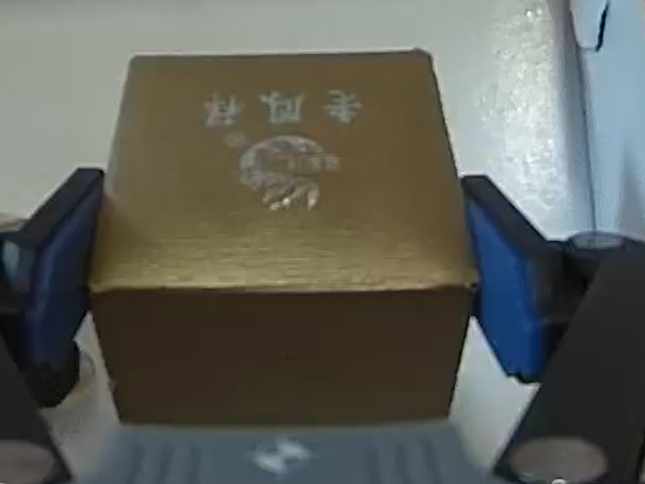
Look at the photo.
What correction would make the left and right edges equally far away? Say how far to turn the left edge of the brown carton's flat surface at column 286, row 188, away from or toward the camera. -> Turn it 2 degrees toward the camera.
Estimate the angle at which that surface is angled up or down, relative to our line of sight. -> 37 degrees up.
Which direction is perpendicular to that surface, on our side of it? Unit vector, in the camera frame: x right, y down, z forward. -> x=0.00, y=-0.56, z=-0.83
